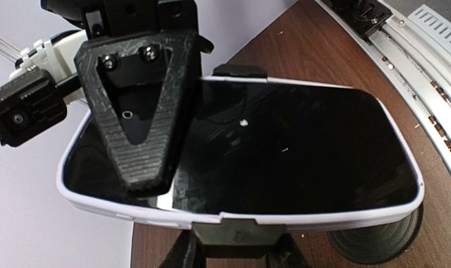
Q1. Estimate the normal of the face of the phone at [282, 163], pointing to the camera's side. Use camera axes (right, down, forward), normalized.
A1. x=0.02, y=-0.62, z=-0.79

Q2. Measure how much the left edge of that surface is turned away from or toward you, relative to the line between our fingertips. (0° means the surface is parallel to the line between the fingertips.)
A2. toward me by 2°

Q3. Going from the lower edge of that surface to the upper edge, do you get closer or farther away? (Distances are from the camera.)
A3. farther away

